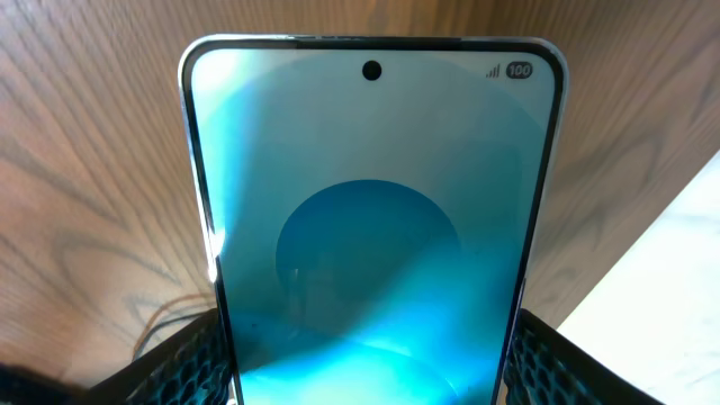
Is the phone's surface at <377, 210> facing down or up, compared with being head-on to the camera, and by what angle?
23 degrees down.
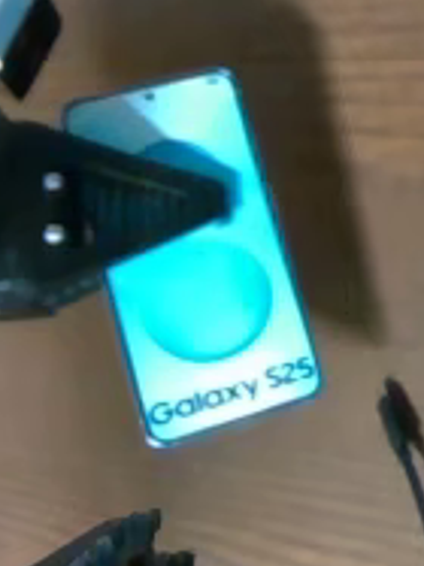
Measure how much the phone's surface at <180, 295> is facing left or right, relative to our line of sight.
7 degrees left.
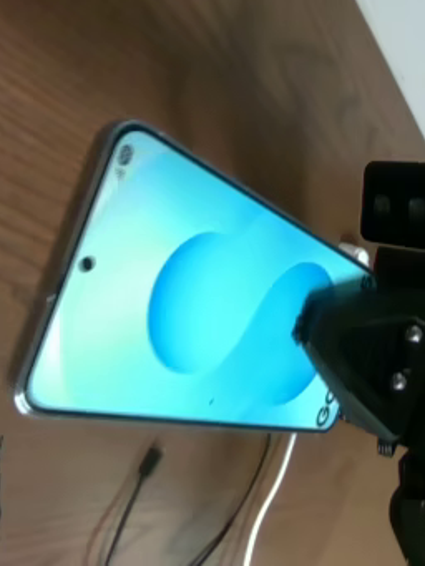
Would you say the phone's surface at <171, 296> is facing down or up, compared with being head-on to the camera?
Down.
